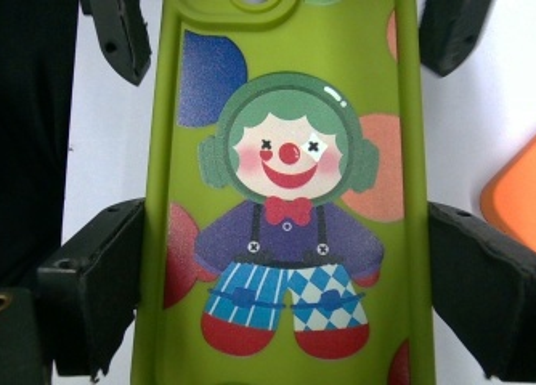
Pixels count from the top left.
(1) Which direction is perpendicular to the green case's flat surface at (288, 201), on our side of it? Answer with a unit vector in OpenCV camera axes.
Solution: x=0.04, y=-0.17, z=-0.99
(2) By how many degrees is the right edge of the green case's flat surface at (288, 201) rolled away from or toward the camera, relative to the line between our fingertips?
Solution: Toward the camera by 1°.
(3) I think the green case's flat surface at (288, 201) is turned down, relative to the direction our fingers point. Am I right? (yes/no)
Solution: No.
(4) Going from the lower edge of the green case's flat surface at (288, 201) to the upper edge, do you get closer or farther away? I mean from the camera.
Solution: Farther away.
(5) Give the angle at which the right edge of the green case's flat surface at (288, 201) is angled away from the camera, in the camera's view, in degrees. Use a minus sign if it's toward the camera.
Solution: 6
